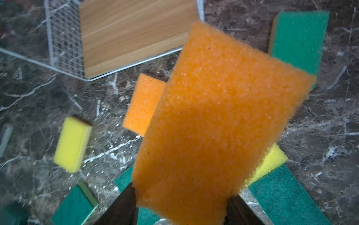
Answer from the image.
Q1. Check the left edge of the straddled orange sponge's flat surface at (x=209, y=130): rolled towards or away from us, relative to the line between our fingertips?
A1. Away.

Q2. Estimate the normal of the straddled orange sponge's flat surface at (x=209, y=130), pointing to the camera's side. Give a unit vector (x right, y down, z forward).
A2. (-0.15, 0.07, -0.99)

